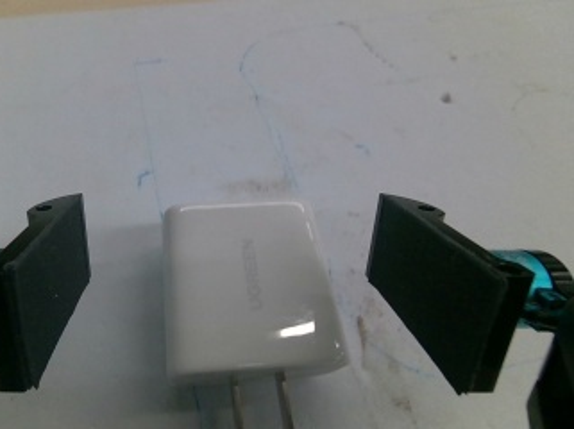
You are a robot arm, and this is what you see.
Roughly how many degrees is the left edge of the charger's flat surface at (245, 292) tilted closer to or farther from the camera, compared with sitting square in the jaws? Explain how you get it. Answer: Normal (right, down, forward): (0.21, -0.53, -0.82)
Line between the fingertips: (0.97, 0.00, 0.23)
Result: 1 deg closer
